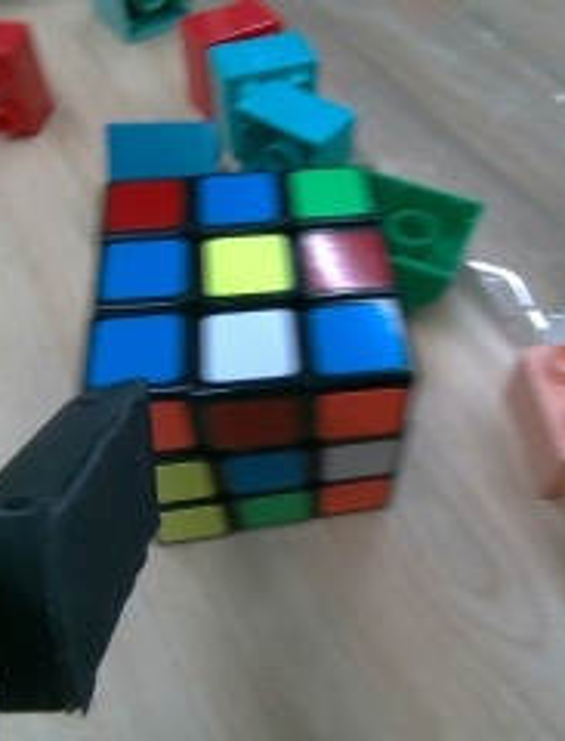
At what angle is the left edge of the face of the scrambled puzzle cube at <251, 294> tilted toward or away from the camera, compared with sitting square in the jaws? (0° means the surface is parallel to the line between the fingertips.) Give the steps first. Normal (right, down, forward): (-0.04, -0.59, -0.80)
Line between the fingertips: (1.00, 0.01, -0.05)
Result: 0°.
